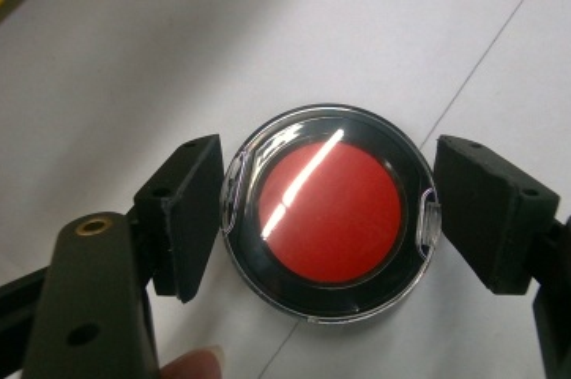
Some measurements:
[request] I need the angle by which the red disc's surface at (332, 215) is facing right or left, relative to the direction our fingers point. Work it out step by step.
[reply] Normal (right, down, forward): [-0.06, -0.21, -0.98]
Fingers: [0.06, -0.30, 0.95]
Result: 0°
